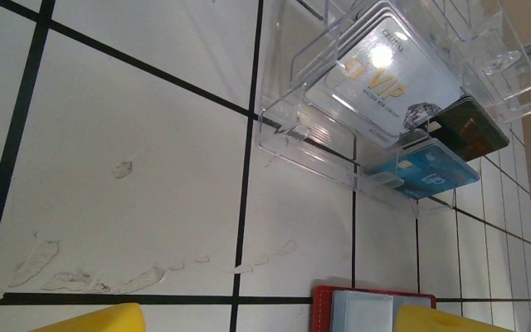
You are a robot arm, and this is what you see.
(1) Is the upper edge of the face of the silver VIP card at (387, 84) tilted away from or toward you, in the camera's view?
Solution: toward
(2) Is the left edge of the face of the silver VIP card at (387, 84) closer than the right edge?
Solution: yep
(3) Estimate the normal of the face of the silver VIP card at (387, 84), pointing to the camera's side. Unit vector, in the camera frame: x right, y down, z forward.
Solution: (0.19, 0.76, -0.62)
